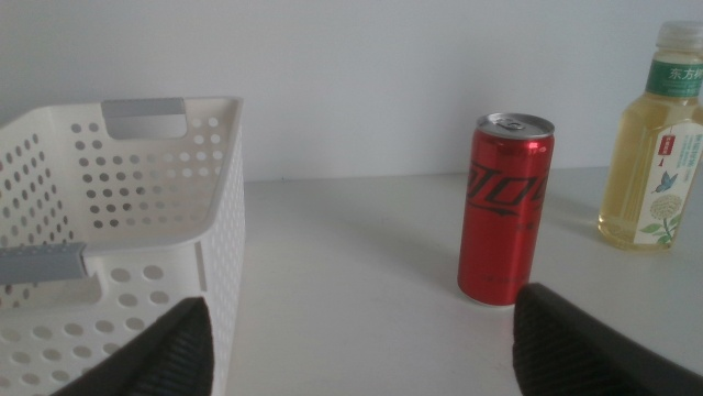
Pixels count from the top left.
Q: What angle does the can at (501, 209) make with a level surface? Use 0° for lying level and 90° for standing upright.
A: 82°
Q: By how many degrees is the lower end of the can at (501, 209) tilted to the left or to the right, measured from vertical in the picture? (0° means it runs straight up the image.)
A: left by 9°
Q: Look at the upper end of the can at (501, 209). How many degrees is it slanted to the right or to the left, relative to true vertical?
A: right by 2°
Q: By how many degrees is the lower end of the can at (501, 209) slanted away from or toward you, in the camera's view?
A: away by 35°
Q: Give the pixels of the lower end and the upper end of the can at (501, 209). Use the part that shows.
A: (486, 304) and (517, 114)
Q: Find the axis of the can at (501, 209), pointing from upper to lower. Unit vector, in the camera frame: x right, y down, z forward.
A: [0.03, 0.84, 0.54]
